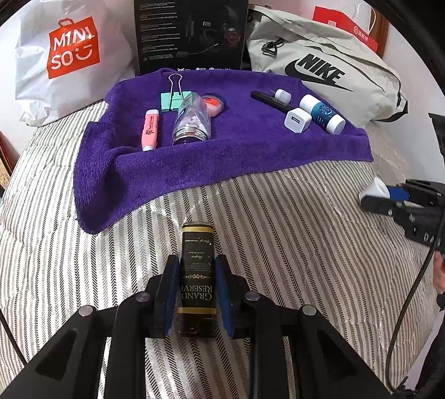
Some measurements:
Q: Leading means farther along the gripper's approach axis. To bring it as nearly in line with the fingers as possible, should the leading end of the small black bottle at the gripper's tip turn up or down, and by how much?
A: turn it down by 47 deg
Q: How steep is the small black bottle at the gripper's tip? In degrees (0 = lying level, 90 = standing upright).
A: 4 deg
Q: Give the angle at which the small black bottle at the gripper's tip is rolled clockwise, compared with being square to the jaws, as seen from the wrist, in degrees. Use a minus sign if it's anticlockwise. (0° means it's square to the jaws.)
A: 1
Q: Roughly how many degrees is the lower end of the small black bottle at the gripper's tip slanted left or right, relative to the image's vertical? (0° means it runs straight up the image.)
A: 0 deg
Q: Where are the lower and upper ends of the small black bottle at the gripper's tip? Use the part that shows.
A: 196,337 and 197,220
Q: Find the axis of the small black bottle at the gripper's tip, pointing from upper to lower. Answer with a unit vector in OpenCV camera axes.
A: (0.06, 0.85, -0.52)
